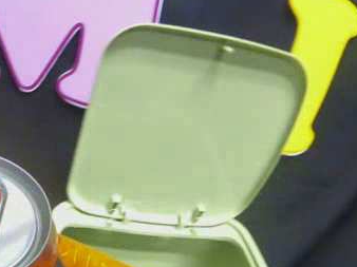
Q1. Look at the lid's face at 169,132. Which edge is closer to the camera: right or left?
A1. Left.

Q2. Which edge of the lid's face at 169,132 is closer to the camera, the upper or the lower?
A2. Upper.

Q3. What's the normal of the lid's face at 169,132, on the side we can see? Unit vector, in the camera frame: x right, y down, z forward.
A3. x=0.22, y=0.46, z=-0.86

